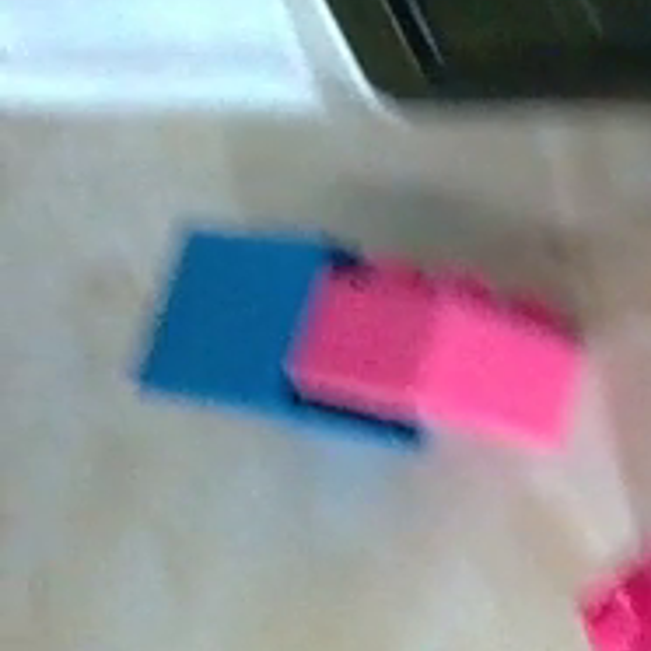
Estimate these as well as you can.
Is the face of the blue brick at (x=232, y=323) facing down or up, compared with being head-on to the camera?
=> Up
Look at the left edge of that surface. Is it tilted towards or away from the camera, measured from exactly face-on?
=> Away
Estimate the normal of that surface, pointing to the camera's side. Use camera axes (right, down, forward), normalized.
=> x=-0.75, y=-0.28, z=-0.59
